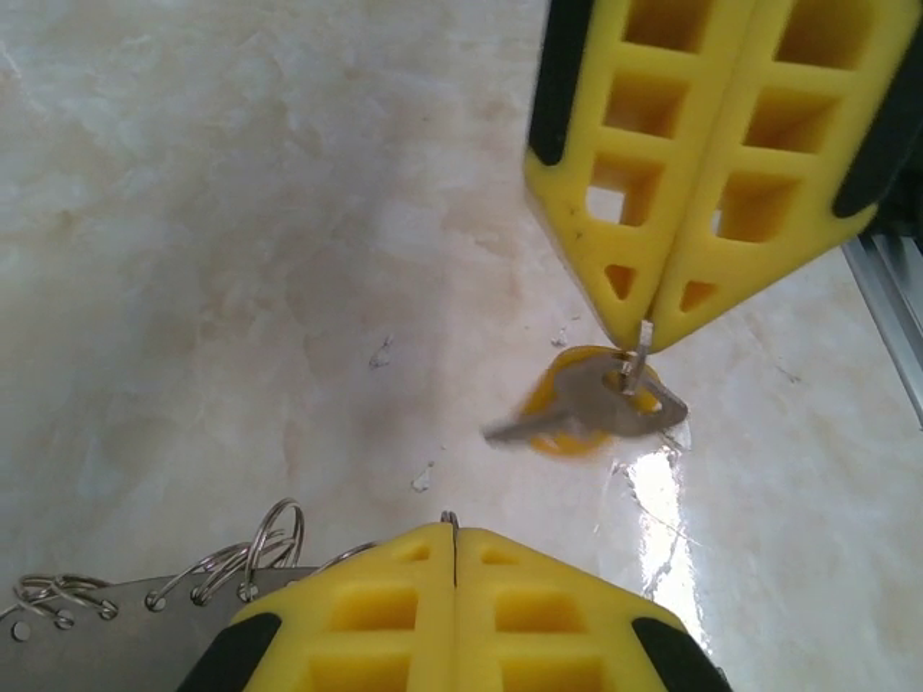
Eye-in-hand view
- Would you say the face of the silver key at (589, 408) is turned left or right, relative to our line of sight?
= Right.
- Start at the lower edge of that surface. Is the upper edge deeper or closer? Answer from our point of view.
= Deeper.
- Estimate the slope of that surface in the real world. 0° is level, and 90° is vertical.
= 1°.
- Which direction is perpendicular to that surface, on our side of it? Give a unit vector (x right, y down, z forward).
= (0.10, -0.55, -0.83)
